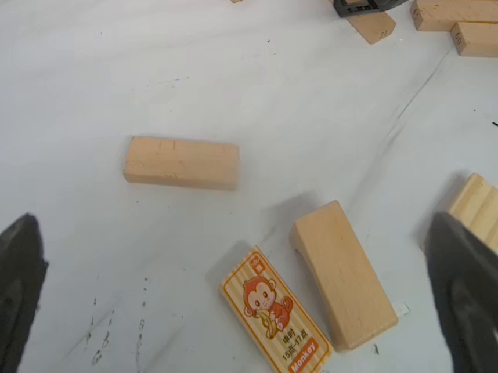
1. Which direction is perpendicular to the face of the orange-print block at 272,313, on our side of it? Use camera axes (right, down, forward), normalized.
[0.02, -0.35, -0.94]
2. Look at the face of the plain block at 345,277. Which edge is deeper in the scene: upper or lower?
Upper
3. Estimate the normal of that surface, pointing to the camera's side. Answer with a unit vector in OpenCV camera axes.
[0.03, -0.36, -0.93]
